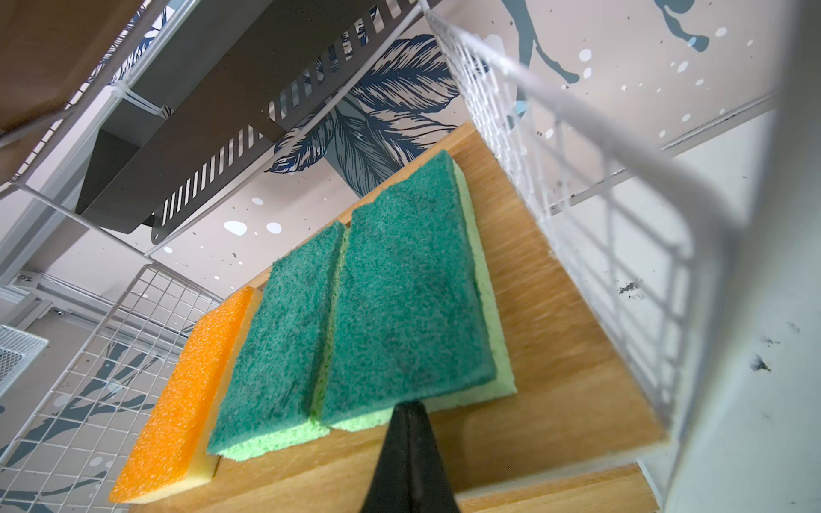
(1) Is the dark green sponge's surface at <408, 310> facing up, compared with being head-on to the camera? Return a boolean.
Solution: true
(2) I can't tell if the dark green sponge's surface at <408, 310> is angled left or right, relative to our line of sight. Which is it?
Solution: left
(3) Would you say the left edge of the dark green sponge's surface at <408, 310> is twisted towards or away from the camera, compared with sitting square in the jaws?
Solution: away from the camera
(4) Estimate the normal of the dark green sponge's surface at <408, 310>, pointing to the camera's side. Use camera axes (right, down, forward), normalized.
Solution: x=-0.54, y=-0.54, z=-0.65
